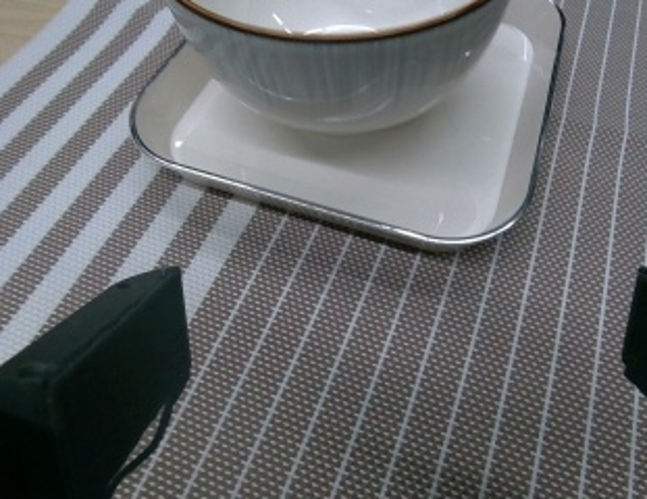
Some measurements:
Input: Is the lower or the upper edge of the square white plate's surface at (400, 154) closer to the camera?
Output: lower
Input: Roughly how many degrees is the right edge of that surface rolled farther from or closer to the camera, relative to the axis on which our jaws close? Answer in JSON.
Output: {"direction": "closer", "degrees": 1}
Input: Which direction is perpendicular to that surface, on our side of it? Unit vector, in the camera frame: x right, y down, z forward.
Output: [-0.09, -0.49, -0.87]
